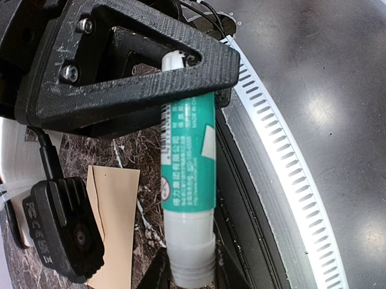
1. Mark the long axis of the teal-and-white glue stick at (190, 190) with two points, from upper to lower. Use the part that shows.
(188, 93) and (191, 287)
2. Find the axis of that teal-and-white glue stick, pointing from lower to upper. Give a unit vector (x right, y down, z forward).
(-0.02, -1.00, 0.01)
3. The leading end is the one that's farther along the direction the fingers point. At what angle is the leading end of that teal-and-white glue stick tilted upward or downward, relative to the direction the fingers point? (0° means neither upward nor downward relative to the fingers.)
66° up.
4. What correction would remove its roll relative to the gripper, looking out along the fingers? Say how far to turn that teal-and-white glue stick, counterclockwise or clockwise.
0°.
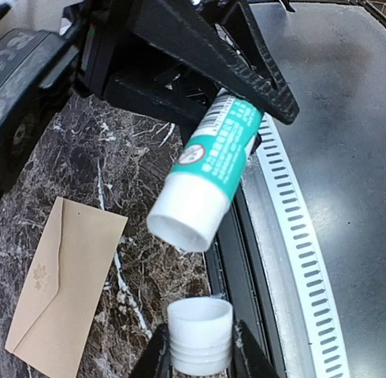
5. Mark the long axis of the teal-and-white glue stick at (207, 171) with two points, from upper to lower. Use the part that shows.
(242, 98) and (173, 245)
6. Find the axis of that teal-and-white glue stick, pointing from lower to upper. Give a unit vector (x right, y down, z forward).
(0.38, -0.79, 0.48)
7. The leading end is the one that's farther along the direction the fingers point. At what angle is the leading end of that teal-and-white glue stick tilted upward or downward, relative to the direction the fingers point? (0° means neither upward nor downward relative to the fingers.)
34° up.
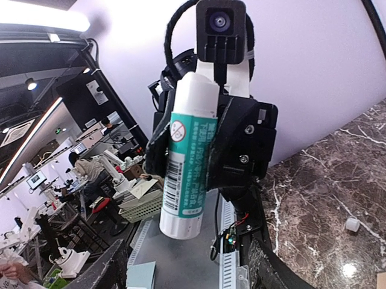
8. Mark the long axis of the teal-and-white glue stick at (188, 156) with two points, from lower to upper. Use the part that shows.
(179, 239) and (197, 72)
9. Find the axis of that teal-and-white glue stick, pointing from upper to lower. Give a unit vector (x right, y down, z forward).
(-0.11, 0.99, 0.13)
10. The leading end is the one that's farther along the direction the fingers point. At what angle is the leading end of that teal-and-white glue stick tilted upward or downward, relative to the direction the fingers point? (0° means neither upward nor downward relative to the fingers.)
72° up.
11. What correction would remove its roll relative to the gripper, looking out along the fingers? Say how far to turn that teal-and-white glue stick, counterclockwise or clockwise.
Turn it 7° CCW.
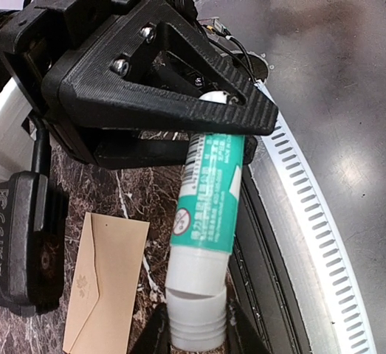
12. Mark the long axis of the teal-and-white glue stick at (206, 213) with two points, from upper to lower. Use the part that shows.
(219, 132) and (193, 294)
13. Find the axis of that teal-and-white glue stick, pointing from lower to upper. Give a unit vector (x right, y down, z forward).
(0.17, -0.94, 0.30)
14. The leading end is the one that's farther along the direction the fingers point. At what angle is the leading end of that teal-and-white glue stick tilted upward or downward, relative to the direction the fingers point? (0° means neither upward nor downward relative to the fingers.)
48° up.
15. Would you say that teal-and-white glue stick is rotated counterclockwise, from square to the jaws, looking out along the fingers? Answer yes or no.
No.
